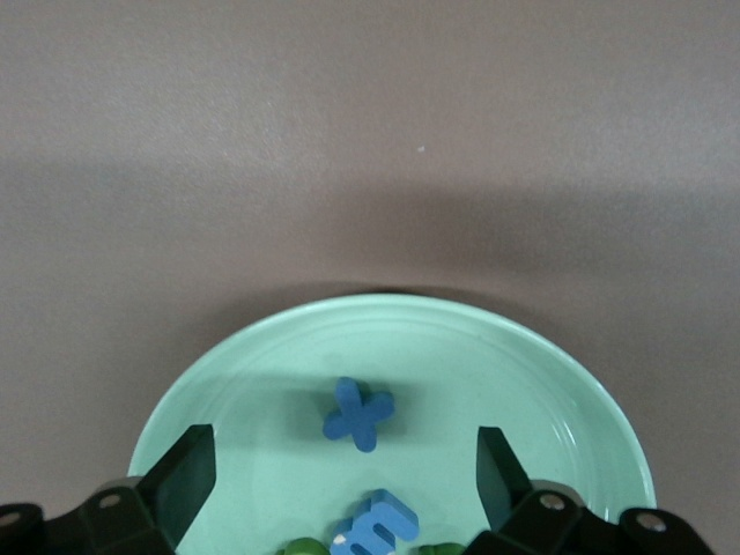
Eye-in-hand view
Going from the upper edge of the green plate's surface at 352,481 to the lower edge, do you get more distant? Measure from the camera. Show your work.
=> Normal (right, down, forward): [-0.04, 0.23, -0.97]
Result: yes
